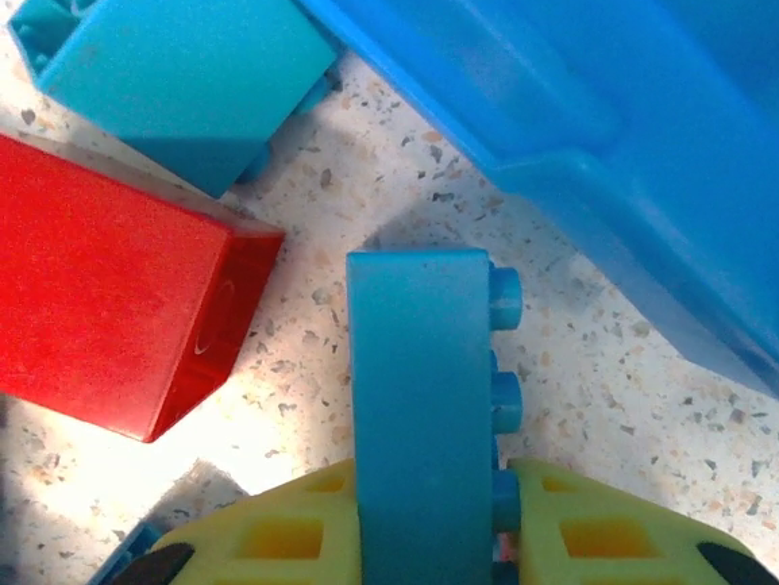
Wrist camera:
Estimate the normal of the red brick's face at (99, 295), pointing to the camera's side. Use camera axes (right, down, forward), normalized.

x=0.00, y=0.11, z=-0.99

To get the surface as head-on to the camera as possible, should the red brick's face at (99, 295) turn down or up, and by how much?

turn it up by 8 deg

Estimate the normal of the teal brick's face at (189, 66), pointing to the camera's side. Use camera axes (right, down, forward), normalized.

x=0.51, y=0.59, z=-0.63

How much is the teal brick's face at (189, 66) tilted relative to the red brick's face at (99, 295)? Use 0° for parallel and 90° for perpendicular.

47 deg

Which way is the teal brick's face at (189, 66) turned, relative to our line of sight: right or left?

right

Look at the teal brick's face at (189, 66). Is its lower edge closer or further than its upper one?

further

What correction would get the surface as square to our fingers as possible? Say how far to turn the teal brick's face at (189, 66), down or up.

turn it up by 19 deg

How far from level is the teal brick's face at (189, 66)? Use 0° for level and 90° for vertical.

47 deg

